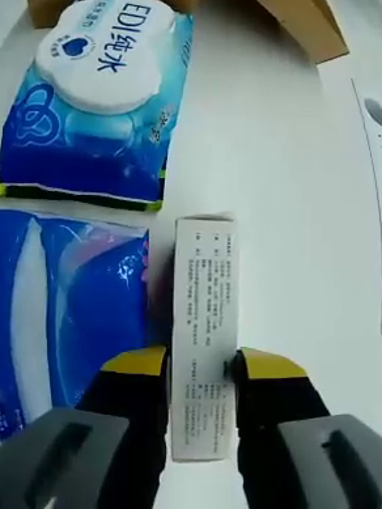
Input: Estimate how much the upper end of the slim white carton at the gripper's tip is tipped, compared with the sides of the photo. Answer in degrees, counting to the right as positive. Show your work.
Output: Ends: upper column 211, row 215; lower column 197, row 462
Result: 3
